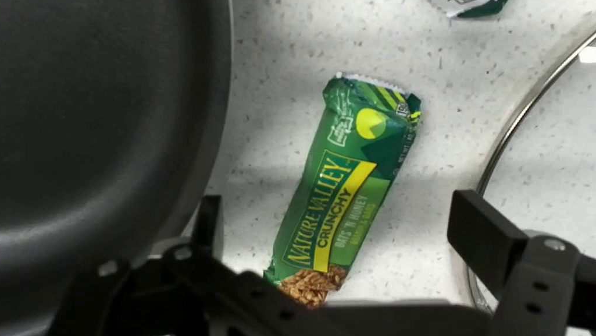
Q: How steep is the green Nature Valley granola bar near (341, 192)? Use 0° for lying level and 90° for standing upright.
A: 0°
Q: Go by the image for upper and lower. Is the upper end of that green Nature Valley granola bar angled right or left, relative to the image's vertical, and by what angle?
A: 25° right
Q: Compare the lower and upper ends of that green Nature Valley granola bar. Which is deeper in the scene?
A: Lower
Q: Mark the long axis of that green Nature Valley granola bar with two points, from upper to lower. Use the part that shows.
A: (390, 86) and (292, 298)
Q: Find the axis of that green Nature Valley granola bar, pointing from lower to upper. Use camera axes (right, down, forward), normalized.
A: (0.34, -0.86, -0.39)
